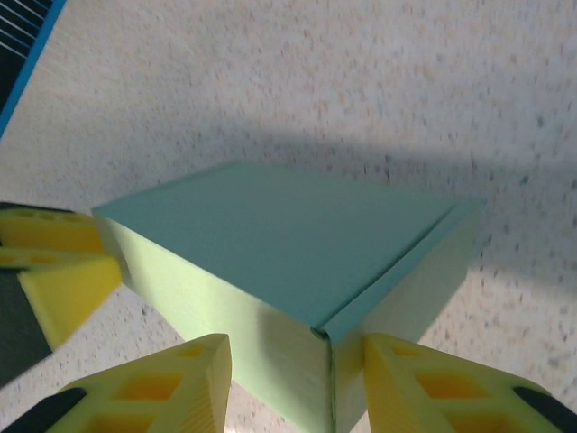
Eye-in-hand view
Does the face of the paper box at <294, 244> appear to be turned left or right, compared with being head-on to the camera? left
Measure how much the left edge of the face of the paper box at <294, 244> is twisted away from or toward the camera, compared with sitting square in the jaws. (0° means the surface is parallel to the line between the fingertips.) away by 4°
